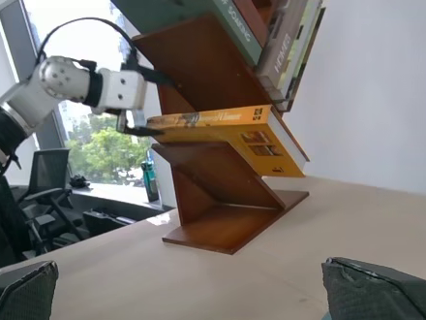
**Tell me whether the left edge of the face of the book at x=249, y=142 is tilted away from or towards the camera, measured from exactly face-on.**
away from the camera

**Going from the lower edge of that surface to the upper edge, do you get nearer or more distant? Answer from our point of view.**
nearer

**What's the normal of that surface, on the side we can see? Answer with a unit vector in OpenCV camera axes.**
x=-0.30, y=0.86, z=-0.42

